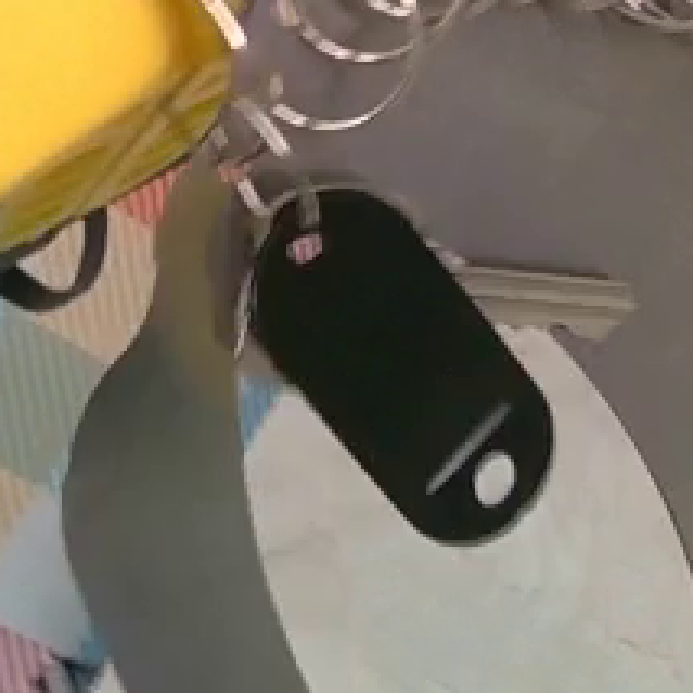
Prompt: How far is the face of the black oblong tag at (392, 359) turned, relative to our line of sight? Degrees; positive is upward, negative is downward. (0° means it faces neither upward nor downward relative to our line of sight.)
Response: -12

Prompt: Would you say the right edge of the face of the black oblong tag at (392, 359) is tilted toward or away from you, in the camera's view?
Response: Away

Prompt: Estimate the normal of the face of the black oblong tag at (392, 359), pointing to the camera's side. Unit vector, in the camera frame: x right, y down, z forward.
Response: (0.26, 0.20, -0.95)

